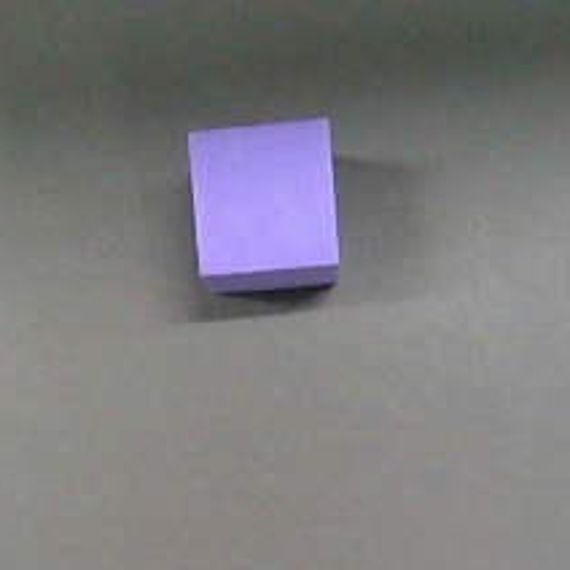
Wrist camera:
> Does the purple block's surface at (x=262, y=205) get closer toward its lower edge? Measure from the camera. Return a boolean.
True
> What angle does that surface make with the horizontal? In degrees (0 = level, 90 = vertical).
0 deg.
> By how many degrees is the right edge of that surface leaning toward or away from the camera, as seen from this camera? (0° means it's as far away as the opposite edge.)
4 deg toward.
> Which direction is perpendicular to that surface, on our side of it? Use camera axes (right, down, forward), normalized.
x=-0.04, y=-0.13, z=-0.99
